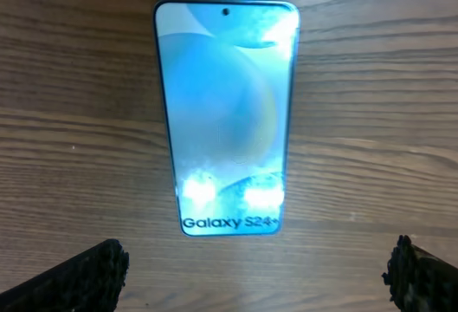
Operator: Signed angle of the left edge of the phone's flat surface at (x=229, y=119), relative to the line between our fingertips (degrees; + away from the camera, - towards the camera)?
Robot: -4
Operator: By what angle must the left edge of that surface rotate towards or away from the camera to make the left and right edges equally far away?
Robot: Turn it 2 deg towards the camera.
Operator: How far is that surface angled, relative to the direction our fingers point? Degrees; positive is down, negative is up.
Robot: 2
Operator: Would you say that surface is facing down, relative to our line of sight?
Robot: Yes.
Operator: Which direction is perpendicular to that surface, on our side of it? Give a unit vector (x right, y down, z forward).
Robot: (-0.03, 0.48, -0.88)
